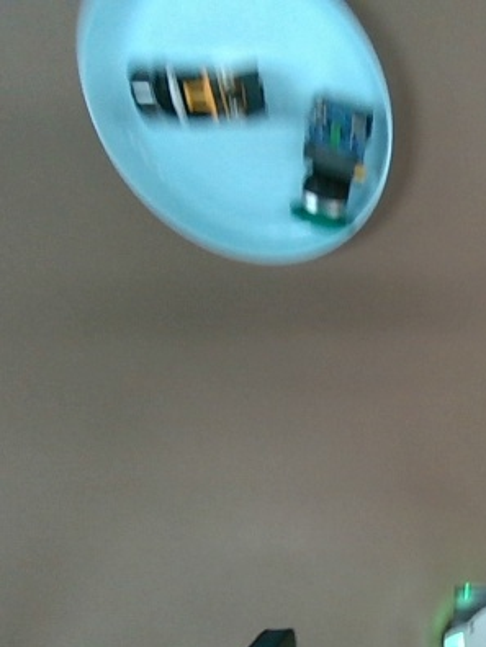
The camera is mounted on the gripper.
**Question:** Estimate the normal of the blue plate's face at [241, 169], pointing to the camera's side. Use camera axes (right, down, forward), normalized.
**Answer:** [-0.37, 0.43, -0.82]

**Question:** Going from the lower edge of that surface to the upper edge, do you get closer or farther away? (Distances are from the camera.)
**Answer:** Closer.

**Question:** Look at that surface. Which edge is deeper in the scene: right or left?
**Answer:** Left.

